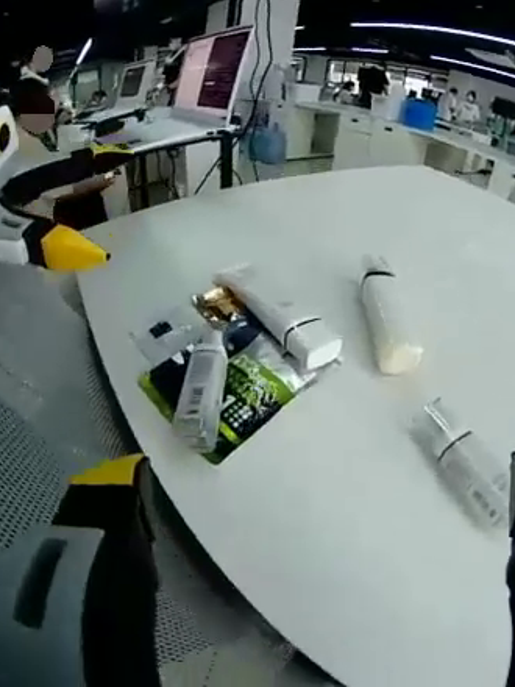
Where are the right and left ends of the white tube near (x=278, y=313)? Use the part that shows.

(x=332, y=362) and (x=226, y=263)

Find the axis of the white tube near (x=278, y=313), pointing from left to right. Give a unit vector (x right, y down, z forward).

[0.49, 0.55, -0.68]

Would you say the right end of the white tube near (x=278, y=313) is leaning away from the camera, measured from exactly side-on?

no

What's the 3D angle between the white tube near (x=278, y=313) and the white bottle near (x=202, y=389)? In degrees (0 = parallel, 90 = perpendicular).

33 degrees

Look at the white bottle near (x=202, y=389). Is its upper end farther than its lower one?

yes

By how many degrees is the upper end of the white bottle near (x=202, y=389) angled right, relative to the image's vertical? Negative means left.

12

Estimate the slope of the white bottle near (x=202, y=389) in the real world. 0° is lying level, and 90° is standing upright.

3 degrees

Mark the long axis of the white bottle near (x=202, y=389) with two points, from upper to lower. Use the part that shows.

(x=216, y=329) and (x=191, y=450)

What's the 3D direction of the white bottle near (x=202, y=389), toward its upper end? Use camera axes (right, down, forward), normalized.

[0.07, -0.68, 0.73]

